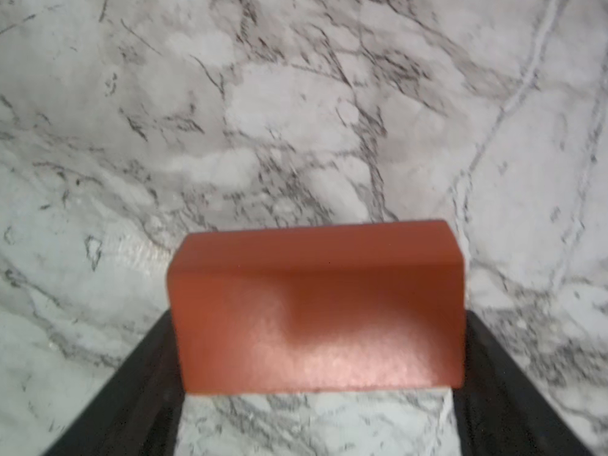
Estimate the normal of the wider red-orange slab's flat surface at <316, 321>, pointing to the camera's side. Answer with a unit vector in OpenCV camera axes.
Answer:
[-0.06, 0.48, -0.88]
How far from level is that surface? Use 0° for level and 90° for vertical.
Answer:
4°.
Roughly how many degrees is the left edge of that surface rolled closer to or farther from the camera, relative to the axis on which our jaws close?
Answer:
Farther by 3°.
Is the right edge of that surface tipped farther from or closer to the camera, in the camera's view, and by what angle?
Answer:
Closer by 3°.
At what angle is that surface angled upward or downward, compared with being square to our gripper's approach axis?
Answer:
Up by 14°.
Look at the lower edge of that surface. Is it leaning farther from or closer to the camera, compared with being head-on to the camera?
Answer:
Farther.
